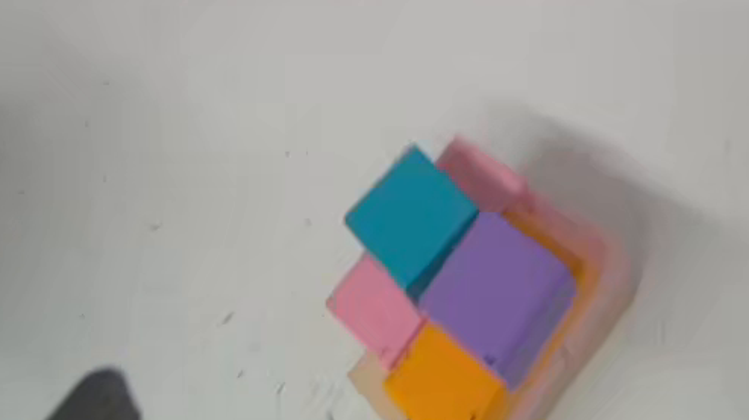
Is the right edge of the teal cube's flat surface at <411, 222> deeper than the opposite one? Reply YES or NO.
NO
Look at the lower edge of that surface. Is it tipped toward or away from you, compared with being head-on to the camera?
Toward
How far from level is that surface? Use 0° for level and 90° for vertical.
7 degrees
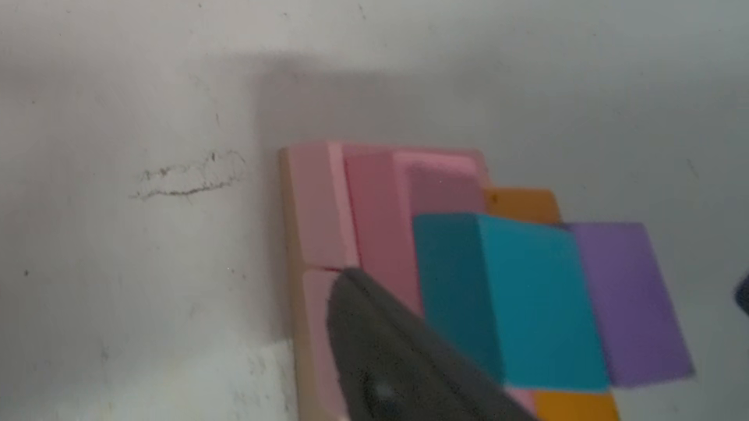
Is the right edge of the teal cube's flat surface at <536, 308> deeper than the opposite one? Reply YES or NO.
YES
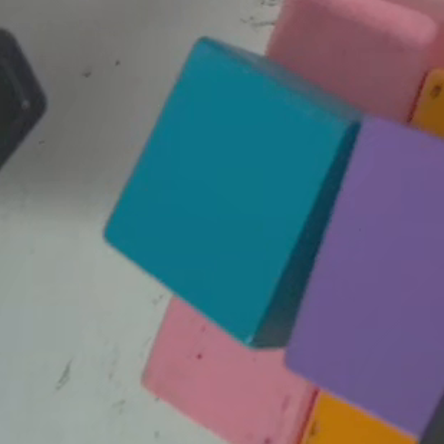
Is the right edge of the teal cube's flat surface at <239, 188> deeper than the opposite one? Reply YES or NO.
NO
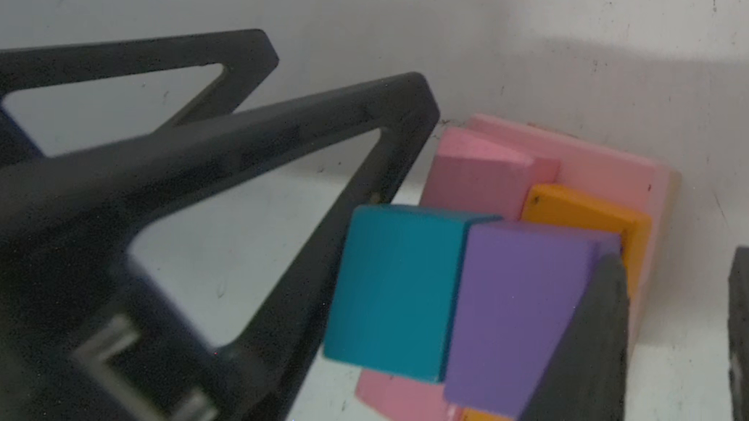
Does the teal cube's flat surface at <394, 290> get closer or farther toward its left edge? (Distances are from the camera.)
Farther
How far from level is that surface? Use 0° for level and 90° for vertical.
4 degrees
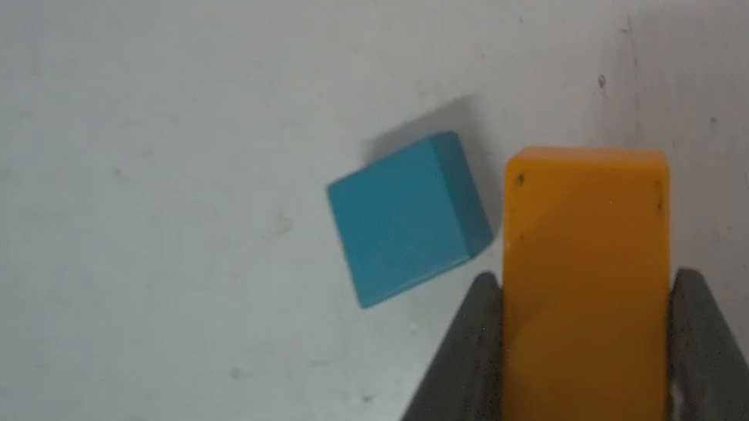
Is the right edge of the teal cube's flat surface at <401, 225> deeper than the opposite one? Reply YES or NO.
NO
